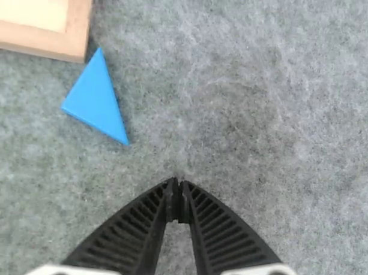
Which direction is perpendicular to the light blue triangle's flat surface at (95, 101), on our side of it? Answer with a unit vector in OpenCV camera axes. (0.31, -0.08, -0.95)
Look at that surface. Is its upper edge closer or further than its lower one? Further.
